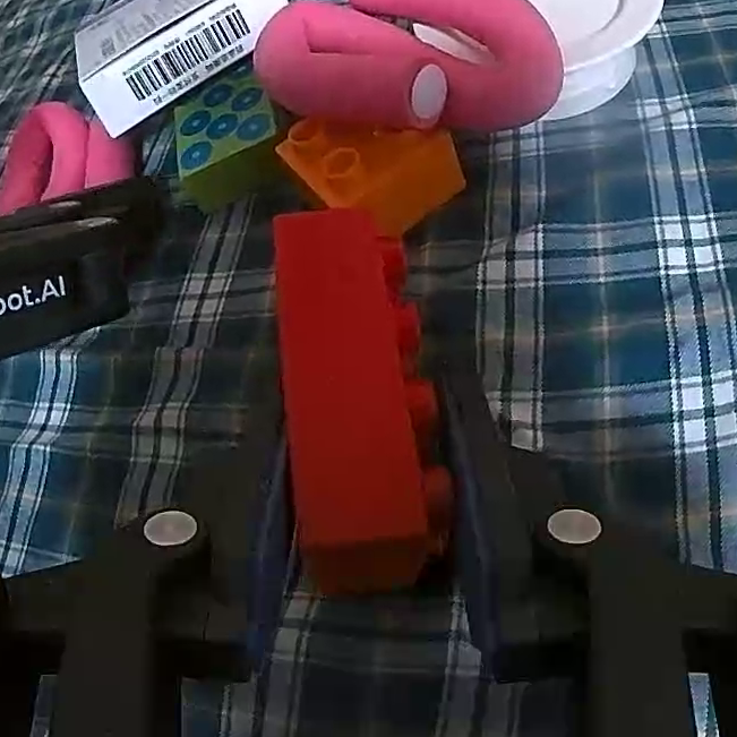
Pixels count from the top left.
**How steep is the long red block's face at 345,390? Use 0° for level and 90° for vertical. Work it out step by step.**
Normal (right, down, forward): (-0.08, -0.52, -0.85)
Up: (-0.31, -0.44, -0.84)
Result: 14 degrees

